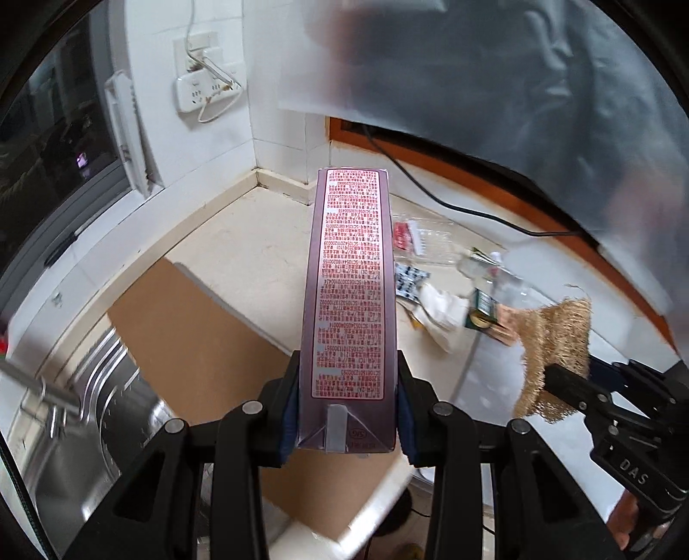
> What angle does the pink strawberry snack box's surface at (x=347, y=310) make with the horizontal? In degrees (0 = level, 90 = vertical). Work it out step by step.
Normal (right, down, forward): (0.02, -0.38, -0.93)
Up: (0.06, -0.64, -0.77)
Result: 18°
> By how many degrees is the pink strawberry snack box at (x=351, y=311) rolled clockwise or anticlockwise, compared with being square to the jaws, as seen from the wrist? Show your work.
Ends: upper (x=353, y=168); lower (x=347, y=453)
Axis, lower to upper (right, down, forward): (0.03, -0.92, 0.38)
Fingers: (-0.02, -0.22, 0.97)
Result: 2° clockwise
